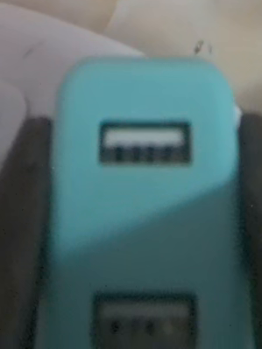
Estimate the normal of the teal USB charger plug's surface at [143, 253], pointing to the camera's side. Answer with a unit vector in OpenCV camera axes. [-0.02, 0.15, -0.99]
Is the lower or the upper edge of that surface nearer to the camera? Upper.
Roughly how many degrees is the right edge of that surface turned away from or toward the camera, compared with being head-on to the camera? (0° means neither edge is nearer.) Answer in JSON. {"direction": "none", "degrees": 0}
